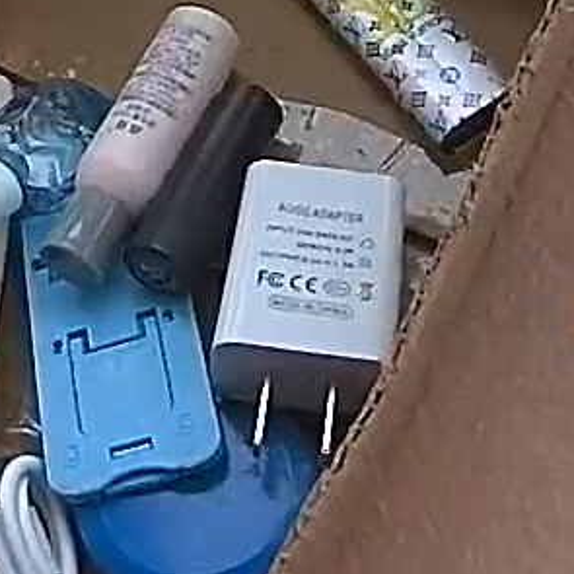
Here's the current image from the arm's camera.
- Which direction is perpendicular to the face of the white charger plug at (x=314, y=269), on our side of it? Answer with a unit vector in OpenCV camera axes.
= [0.04, -0.56, -0.83]
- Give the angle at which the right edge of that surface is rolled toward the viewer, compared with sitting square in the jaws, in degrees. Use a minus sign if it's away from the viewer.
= -2
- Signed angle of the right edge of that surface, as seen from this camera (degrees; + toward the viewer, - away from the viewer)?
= -4
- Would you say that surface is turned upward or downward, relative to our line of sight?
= Up.
